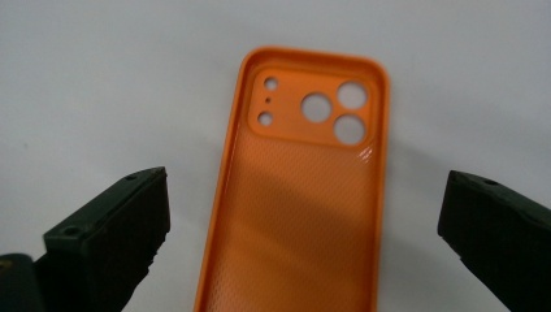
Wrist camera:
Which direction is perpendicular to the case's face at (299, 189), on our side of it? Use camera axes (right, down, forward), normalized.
(-0.04, -0.23, -0.97)

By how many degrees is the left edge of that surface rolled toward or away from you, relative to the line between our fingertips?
away by 2 degrees

